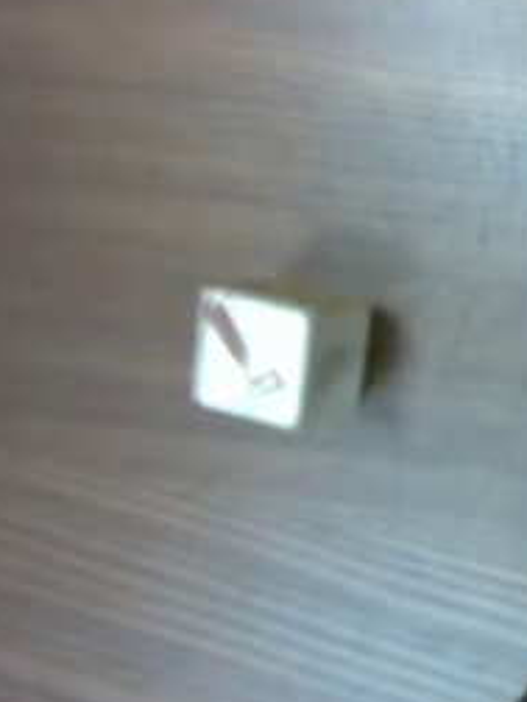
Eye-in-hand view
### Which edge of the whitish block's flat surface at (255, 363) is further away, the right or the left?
The left edge.

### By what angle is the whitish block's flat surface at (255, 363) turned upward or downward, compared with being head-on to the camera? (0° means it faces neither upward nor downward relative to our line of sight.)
Downward by 12°.

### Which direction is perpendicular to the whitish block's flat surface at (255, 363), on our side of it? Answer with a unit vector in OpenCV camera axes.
(-0.57, 0.15, -0.81)

